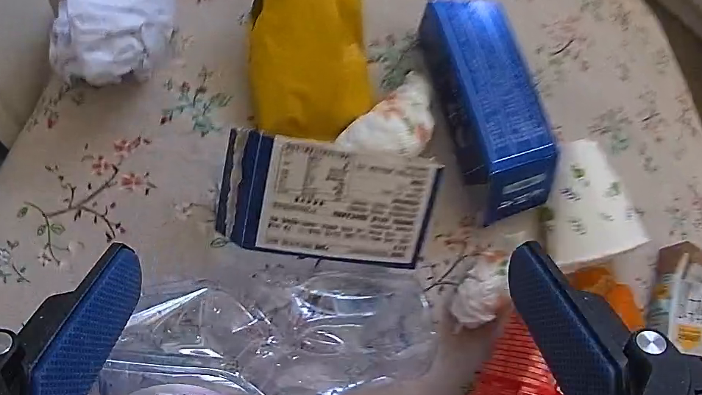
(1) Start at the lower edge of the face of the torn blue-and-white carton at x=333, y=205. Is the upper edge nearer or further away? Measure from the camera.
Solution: nearer
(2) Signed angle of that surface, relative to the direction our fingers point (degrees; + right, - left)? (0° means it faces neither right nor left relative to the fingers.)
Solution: 8
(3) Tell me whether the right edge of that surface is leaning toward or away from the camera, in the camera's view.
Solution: away from the camera
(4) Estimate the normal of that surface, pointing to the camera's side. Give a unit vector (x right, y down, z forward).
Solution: (0.20, 0.31, -0.93)
